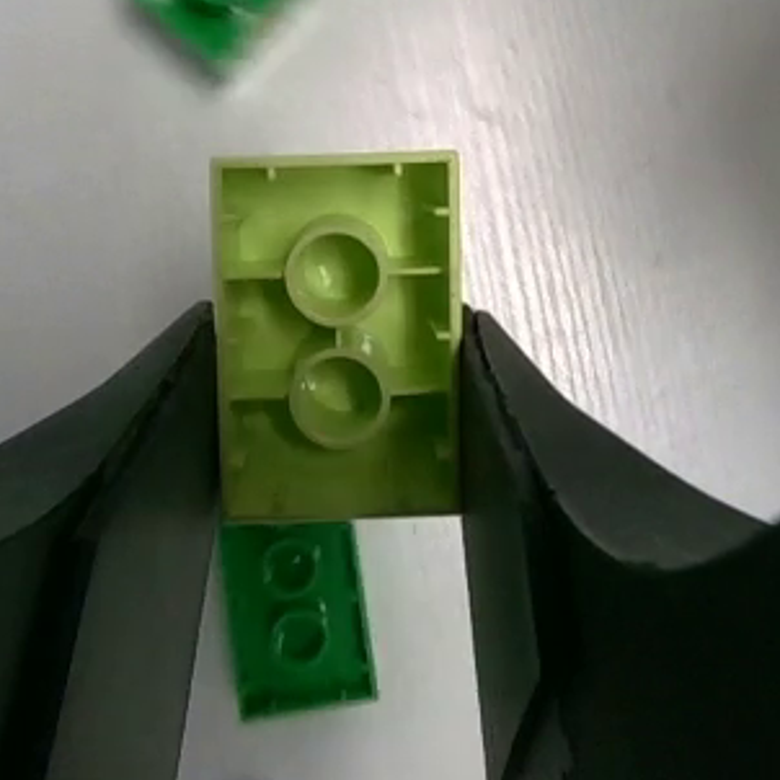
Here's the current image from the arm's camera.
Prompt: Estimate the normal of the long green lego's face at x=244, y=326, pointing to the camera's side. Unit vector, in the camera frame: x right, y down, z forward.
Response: (0.06, 0.06, -1.00)

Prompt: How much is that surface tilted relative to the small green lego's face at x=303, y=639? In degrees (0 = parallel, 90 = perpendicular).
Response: 2 degrees

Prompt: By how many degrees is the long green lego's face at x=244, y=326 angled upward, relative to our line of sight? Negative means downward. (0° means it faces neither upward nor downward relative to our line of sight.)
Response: 0

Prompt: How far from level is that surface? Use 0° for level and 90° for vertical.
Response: 3 degrees

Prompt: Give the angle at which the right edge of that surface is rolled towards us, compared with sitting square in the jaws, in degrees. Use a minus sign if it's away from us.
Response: -3

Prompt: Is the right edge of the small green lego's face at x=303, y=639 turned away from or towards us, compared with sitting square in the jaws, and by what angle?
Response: away from us by 2 degrees

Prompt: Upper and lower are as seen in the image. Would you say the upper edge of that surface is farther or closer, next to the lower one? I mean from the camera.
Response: closer

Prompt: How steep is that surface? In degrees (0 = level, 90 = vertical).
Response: 3 degrees

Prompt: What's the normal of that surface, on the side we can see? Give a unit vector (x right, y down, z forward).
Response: (0.03, 0.10, -0.99)

